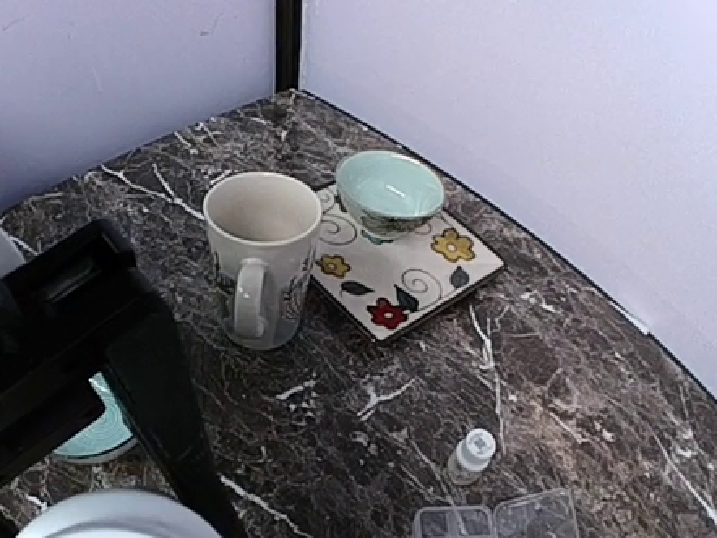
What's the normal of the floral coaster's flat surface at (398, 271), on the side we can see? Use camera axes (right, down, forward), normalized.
x=0.15, y=-0.72, z=-0.68

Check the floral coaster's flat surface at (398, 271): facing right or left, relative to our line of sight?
Right.

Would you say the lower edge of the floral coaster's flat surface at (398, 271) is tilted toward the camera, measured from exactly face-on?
Yes.

